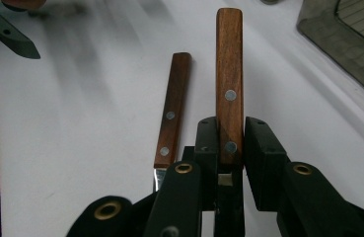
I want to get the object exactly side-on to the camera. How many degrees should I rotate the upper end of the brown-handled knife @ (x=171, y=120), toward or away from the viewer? turn it toward the viewer by 27 degrees
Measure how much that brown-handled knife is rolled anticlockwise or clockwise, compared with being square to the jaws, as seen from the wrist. clockwise by 7 degrees
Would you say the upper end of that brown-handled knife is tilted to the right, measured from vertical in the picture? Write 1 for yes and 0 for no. 1
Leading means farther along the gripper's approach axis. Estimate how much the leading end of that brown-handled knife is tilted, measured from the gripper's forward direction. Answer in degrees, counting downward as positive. -45
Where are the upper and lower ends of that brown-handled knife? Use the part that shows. (x=184, y=52) and (x=158, y=190)
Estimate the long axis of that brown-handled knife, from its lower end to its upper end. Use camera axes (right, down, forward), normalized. x=0.15, y=-0.89, z=0.43
